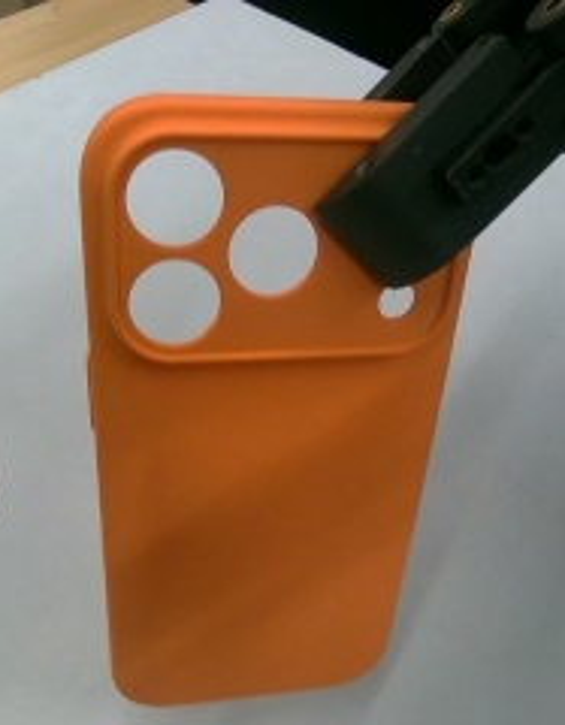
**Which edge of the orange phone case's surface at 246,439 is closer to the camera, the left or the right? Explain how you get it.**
Normal (right, down, forward): [0.25, 0.43, -0.87]
Result: The left edge

